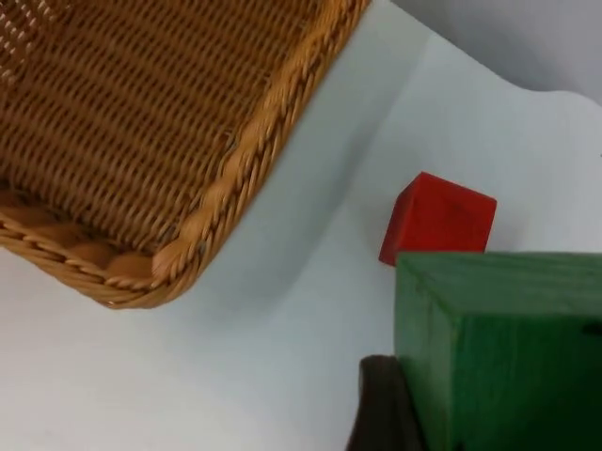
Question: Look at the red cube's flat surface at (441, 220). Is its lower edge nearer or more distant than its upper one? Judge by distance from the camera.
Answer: nearer

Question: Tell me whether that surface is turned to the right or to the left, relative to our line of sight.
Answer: to the right

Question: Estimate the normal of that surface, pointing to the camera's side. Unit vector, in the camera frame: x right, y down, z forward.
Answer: (0.11, -0.27, -0.96)

